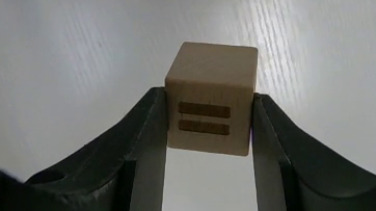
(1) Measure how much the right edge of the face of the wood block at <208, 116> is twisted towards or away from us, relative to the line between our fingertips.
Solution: towards us by 9 degrees
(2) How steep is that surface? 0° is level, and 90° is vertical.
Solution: 11 degrees
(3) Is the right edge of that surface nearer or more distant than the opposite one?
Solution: nearer
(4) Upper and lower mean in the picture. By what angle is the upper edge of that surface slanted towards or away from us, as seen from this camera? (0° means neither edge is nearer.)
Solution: towards us by 36 degrees
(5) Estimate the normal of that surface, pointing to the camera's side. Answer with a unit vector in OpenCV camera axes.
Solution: x=-0.21, y=0.56, z=-0.80
